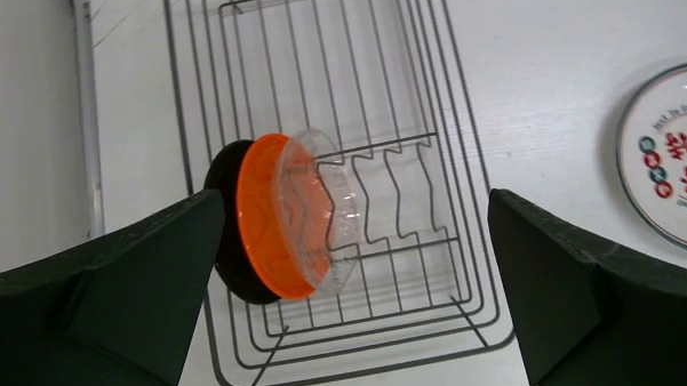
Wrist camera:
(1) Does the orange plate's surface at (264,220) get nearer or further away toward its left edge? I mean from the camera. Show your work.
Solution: Normal (right, down, forward): x=0.88, y=-0.22, z=-0.42
Result: Nearer.
